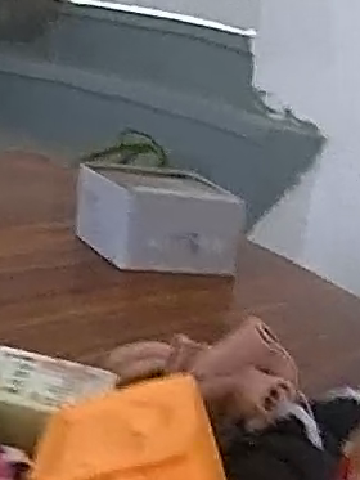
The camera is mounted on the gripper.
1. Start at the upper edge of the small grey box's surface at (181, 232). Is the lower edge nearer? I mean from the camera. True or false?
false
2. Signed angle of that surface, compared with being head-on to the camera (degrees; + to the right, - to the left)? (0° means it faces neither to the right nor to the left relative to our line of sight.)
33
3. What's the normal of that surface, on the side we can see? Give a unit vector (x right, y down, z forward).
[0.52, 0.27, -0.81]
